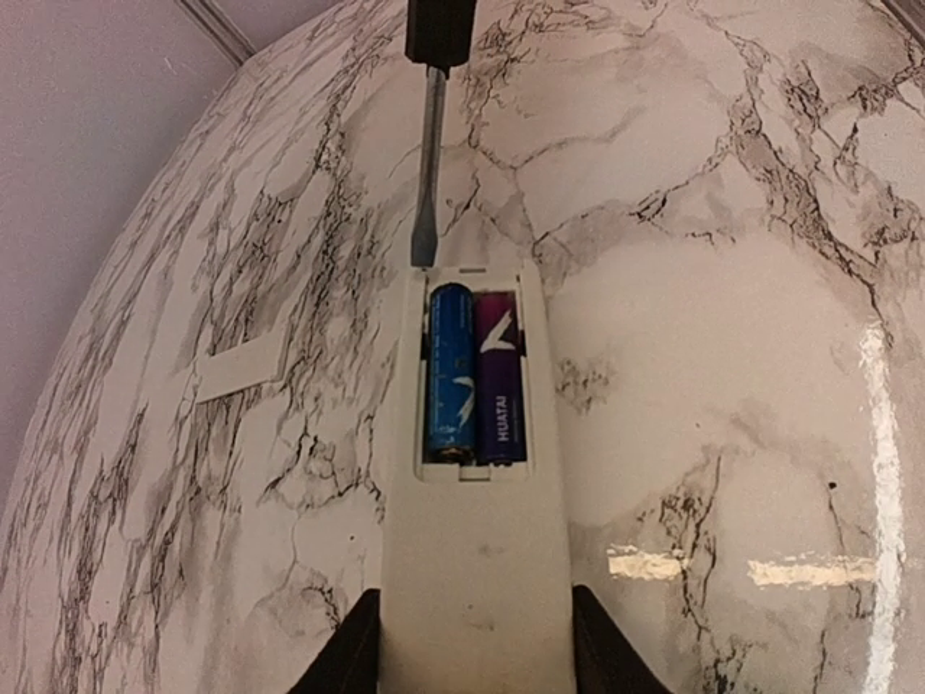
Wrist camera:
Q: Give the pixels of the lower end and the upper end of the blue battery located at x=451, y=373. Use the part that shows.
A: x=451, y=463 and x=451, y=284
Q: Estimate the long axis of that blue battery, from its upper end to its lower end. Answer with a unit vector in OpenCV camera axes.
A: (0.01, 0.83, -0.55)
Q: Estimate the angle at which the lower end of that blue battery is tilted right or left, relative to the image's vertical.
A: 0°.
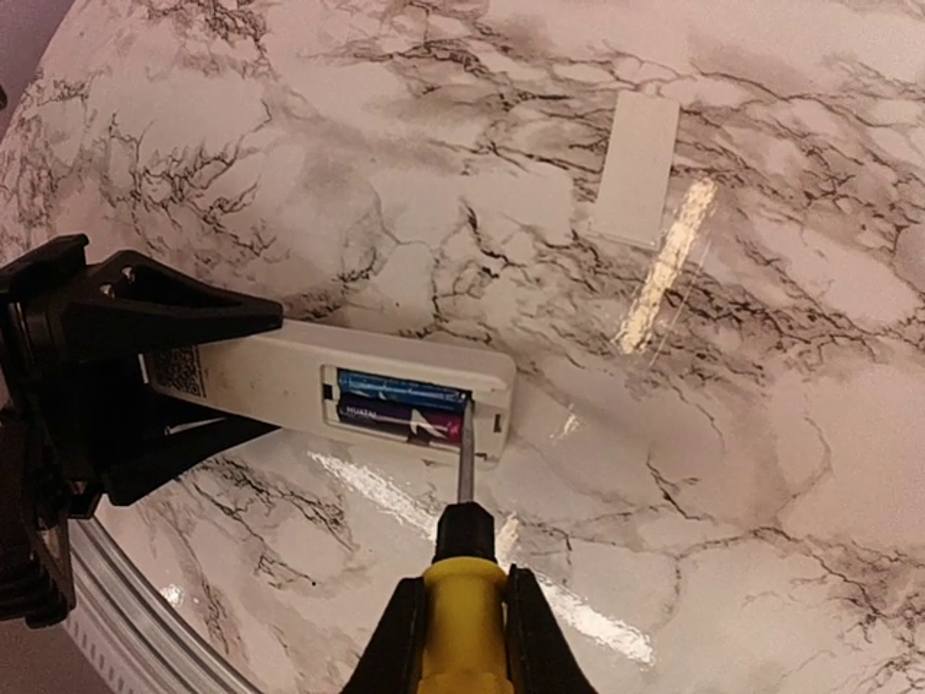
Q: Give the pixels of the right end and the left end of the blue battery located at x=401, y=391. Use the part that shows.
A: x=466, y=402 and x=337, y=379
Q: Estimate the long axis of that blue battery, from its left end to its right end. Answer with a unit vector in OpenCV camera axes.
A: (0.98, 0.15, -0.10)
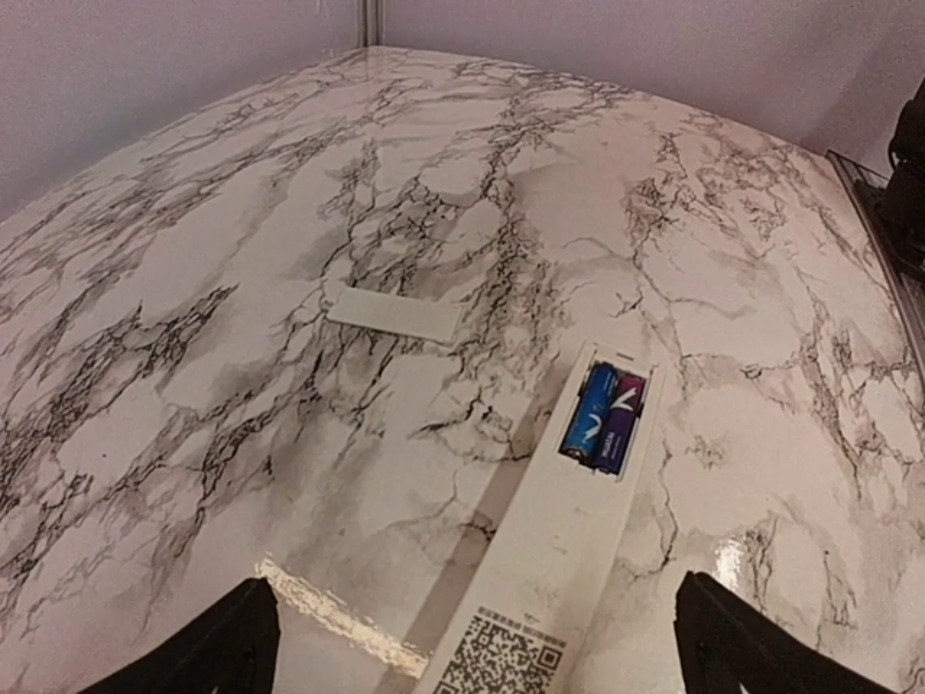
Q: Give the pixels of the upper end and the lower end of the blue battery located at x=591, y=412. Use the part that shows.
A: x=607, y=364 and x=573, y=459
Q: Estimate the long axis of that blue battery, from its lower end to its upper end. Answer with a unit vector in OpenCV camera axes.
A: (0.43, -0.63, 0.65)
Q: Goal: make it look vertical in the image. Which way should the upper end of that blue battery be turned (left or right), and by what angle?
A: Turn it 20° left.
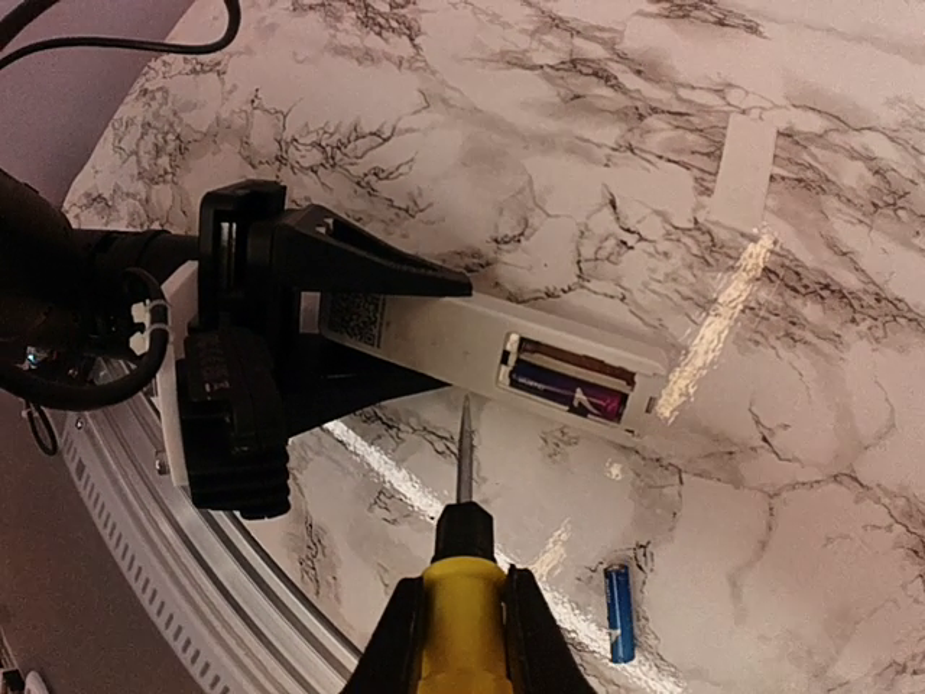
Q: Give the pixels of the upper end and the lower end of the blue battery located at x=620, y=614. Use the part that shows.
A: x=616, y=566 and x=623, y=663
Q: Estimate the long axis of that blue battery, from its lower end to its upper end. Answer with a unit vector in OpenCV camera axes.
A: (-0.10, -0.96, 0.27)
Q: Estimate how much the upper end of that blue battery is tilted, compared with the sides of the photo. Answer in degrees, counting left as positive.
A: 4
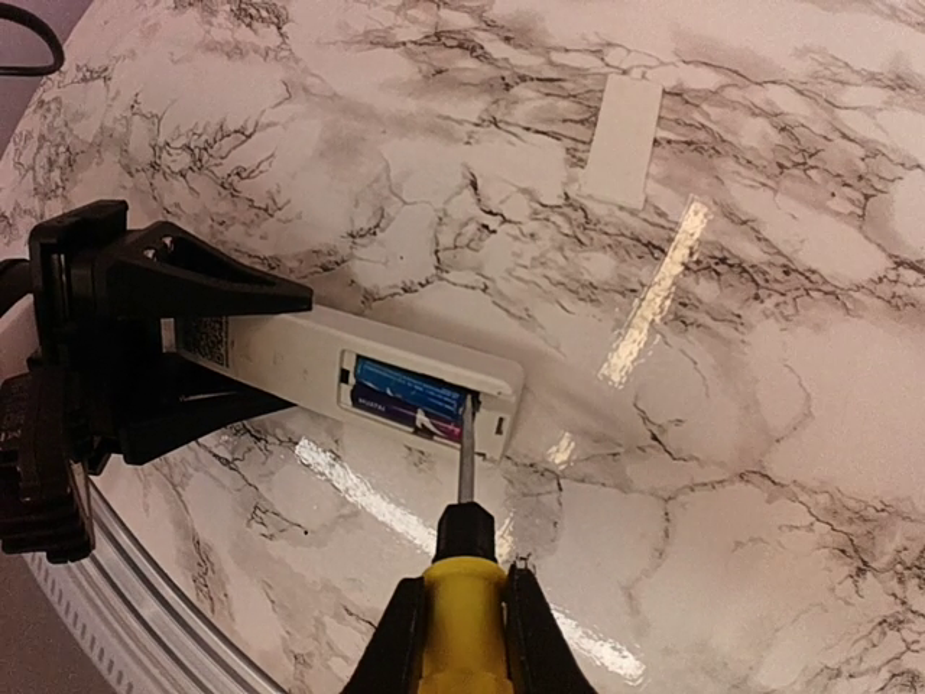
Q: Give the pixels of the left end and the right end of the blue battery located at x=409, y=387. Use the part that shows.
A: x=354, y=366 and x=464, y=408
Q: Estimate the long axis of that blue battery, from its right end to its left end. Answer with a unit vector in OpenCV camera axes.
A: (-0.92, -0.32, 0.21)
